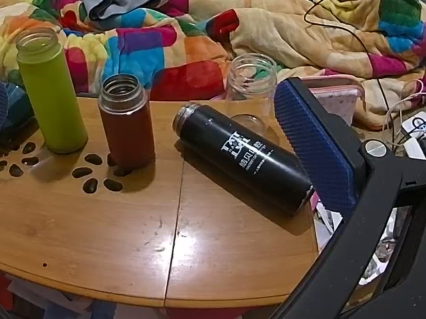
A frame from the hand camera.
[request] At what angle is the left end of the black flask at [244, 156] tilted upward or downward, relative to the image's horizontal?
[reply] Up by 34°.
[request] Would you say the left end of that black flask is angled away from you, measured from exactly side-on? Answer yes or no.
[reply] Yes.
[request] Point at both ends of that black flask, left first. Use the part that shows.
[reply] [179, 110] and [309, 198]
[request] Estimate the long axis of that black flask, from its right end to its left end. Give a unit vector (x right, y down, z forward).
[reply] (-0.72, -0.58, 0.39)
